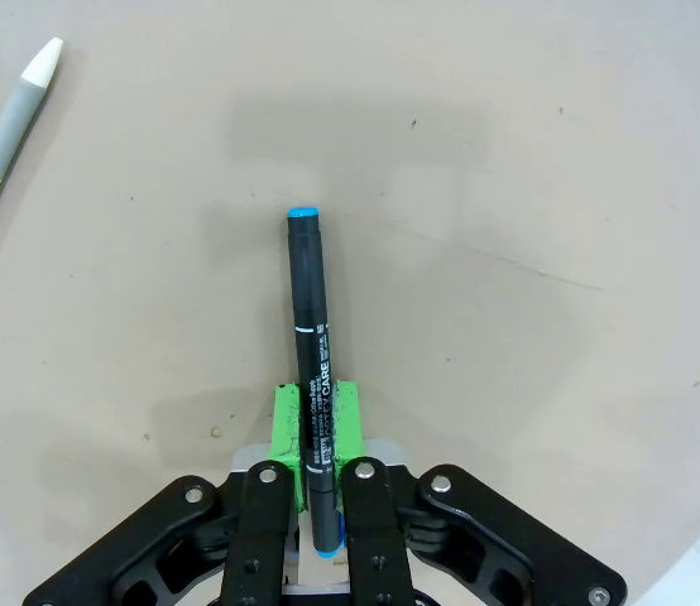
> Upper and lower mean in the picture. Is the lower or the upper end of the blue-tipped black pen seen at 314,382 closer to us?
upper
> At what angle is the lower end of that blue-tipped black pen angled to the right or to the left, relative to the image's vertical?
4 degrees right
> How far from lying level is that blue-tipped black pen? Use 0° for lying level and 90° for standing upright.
8 degrees
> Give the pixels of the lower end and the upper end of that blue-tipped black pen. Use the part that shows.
327,557 and 301,207
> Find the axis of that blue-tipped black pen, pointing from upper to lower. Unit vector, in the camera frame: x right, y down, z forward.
(0.06, 0.99, 0.13)
